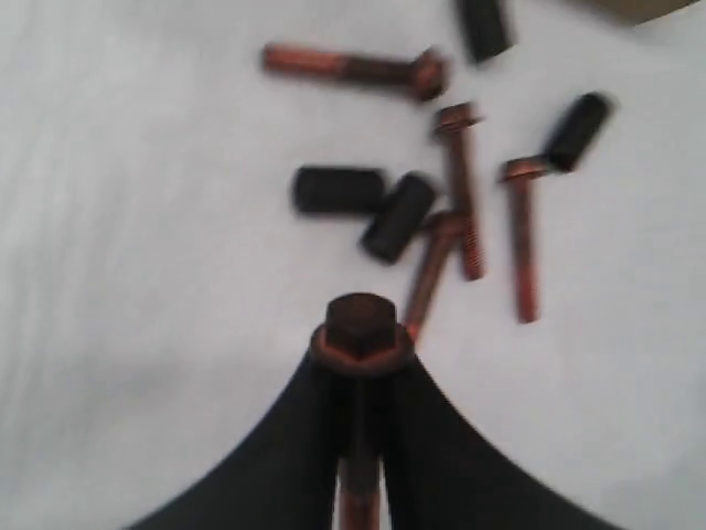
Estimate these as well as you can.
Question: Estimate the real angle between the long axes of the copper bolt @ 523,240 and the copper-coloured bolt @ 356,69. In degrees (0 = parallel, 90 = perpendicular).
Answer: 75°

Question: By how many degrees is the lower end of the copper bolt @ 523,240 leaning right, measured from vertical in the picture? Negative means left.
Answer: 4

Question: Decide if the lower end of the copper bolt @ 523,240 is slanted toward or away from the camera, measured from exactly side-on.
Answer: away from the camera

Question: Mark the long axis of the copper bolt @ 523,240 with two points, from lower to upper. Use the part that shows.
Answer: 528,323 and 517,159

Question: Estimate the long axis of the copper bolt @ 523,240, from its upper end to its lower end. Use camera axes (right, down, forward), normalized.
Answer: [0.13, 0.95, 0.27]

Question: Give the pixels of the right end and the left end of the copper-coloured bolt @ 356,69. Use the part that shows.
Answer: 447,81 and 263,56

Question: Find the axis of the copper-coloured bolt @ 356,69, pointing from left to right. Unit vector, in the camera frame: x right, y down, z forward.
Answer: [0.99, 0.10, 0.10]

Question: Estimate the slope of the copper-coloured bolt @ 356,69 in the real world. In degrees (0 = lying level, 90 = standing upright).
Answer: 16°

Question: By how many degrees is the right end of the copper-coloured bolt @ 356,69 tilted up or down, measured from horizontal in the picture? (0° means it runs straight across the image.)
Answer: down by 8°

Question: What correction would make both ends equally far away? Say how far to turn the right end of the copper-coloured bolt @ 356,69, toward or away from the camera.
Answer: turn it toward the camera by 4°

